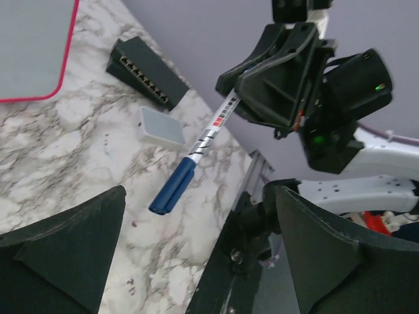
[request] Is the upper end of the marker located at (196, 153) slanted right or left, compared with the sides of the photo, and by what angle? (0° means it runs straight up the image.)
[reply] 33 deg right
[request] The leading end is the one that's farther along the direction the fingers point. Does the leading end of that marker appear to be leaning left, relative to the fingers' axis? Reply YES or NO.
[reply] NO
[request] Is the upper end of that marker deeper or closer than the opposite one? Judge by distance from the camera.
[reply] Deeper
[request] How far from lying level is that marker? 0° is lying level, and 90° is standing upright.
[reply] 29 deg
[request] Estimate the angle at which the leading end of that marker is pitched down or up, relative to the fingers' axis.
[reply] 12 deg up
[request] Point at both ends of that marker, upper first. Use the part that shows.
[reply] (236, 92) and (157, 214)
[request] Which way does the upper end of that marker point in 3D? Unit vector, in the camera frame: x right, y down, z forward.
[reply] [0.48, -0.77, 0.42]
